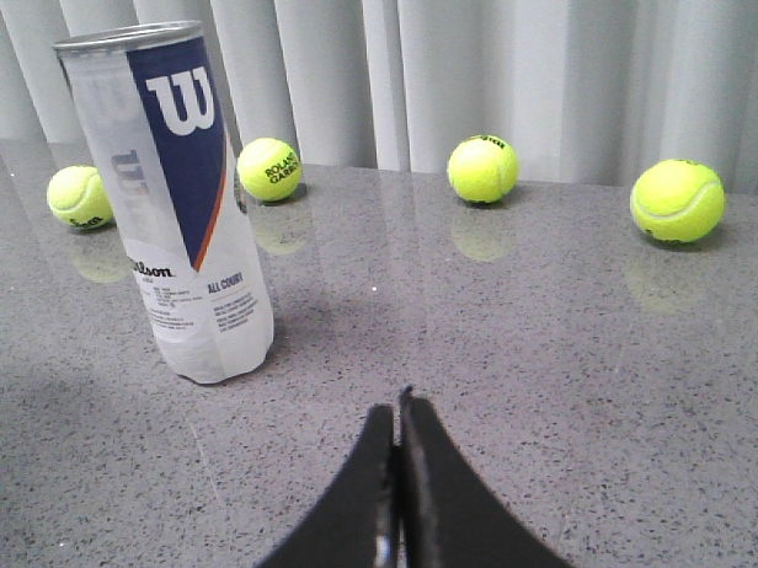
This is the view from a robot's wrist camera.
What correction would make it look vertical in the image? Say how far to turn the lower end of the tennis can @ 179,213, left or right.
Turn it left by 18°
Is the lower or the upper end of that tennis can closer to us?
Upper
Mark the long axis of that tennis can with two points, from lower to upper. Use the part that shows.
231,377 and 121,28
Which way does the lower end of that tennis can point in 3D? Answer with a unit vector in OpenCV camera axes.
[0.09, 0.82, 0.56]
